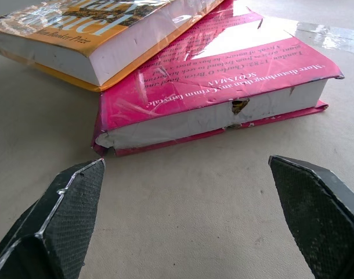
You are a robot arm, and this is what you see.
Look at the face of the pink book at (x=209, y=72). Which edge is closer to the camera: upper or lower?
Lower.

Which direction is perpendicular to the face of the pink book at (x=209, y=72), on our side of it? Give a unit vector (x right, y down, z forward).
[-0.08, -0.66, -0.75]

